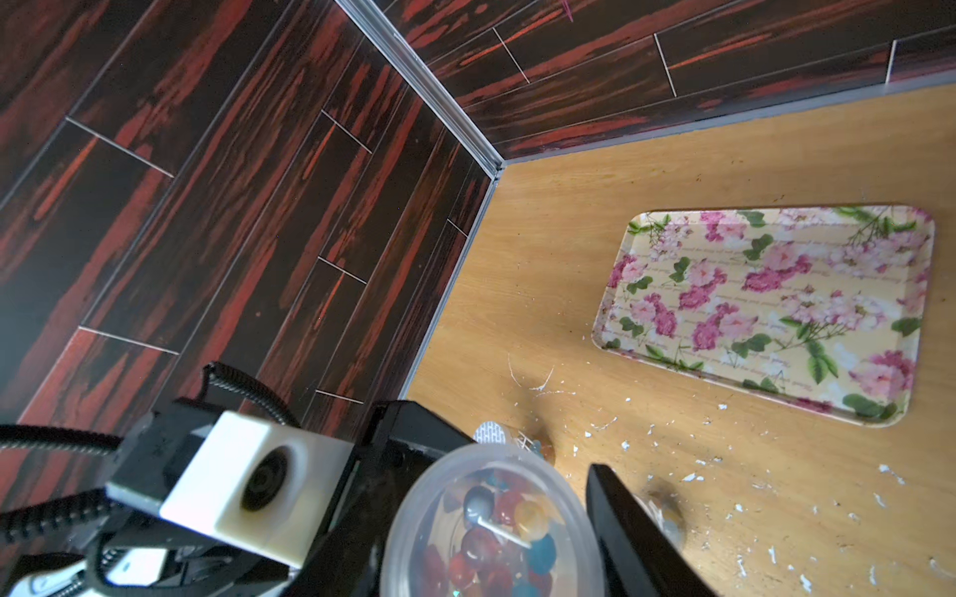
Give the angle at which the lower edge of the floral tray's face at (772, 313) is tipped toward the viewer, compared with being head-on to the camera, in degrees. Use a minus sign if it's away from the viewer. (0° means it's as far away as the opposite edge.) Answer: 22
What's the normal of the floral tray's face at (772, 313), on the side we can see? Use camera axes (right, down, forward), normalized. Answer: [-0.64, -0.40, -0.65]
